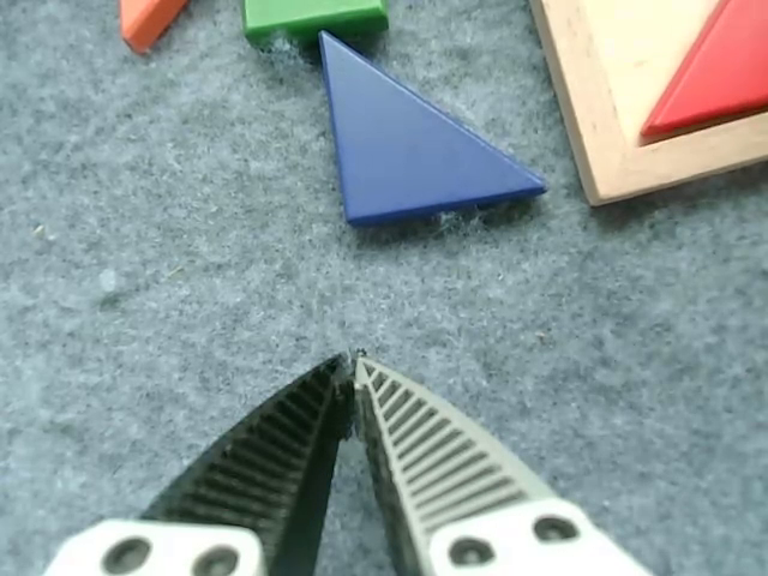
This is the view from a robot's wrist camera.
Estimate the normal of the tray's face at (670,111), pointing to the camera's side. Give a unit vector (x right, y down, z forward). (-0.11, -0.03, -0.99)
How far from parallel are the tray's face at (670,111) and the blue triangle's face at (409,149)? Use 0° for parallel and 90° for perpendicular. 2°.
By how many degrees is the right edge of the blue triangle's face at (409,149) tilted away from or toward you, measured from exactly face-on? 2° toward.
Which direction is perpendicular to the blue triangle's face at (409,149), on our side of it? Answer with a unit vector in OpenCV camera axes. (-0.09, -0.05, -0.99)
